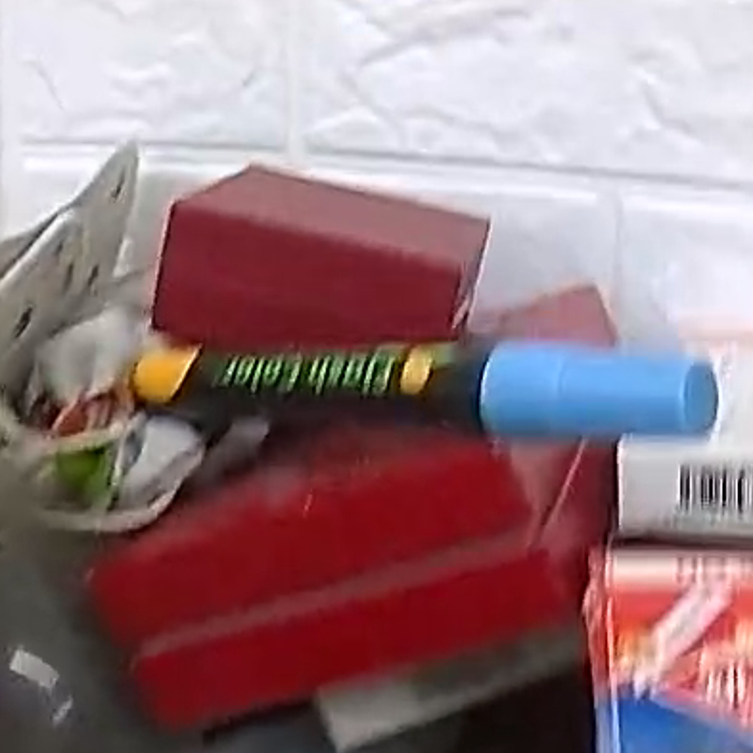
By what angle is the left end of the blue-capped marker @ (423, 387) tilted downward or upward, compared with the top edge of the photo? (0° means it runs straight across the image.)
Upward by 1°
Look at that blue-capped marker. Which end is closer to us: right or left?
The right end
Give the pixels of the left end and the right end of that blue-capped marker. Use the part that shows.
(129, 383) and (717, 398)
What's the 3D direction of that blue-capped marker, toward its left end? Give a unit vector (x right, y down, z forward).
x=-0.80, y=-0.01, z=0.60
